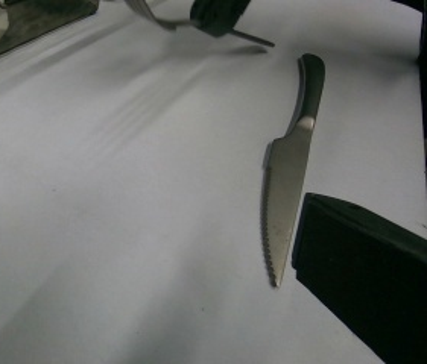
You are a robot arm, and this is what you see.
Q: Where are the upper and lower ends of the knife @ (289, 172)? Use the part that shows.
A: (318, 53) and (261, 282)
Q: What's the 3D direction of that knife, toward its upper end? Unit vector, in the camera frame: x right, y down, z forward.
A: (0.28, -0.65, 0.71)
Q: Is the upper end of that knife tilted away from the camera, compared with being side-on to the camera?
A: yes
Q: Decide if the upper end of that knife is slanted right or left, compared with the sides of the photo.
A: right
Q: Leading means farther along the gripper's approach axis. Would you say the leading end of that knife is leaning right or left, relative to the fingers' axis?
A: right
